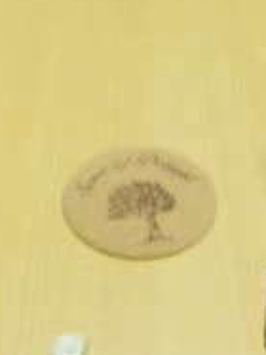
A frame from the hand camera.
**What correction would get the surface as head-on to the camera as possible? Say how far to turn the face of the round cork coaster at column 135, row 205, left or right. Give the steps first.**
Normal (right, down, forward): x=0.01, y=-0.62, z=-0.79
Result: Turn it 1 deg left

